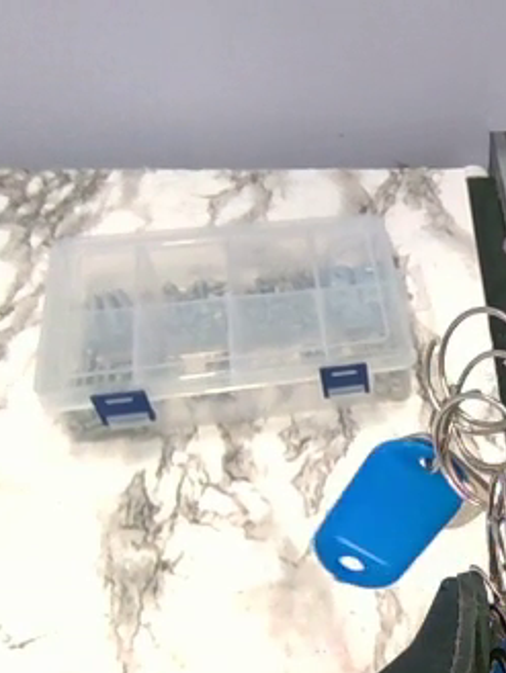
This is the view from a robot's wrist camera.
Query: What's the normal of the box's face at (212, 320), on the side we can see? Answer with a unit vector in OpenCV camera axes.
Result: (-0.14, -0.72, -0.68)
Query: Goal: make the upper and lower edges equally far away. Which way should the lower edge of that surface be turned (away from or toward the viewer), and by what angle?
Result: Turn it 48 deg away from the viewer.
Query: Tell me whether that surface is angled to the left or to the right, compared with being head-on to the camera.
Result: Left.
